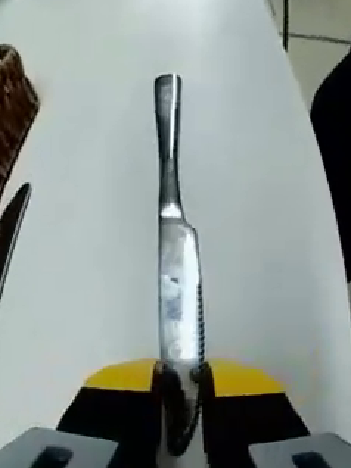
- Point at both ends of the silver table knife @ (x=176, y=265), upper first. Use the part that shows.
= (x=167, y=74) and (x=188, y=454)
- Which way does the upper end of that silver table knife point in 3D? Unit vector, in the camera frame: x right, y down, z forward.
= x=-0.05, y=-0.90, z=0.44
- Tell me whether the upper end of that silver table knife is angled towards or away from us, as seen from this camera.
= Away from us
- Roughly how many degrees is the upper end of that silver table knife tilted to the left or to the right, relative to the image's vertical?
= 3° to the left
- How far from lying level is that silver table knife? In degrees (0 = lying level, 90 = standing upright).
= 0°
